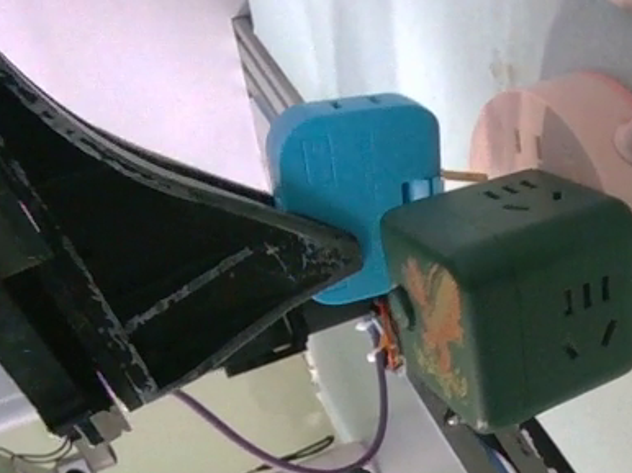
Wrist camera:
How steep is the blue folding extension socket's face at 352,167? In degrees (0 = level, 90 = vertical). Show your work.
Normal (right, down, forward): x=0.27, y=0.30, z=-0.92
Up: x=-0.93, y=0.29, z=-0.21
Result: 88°.

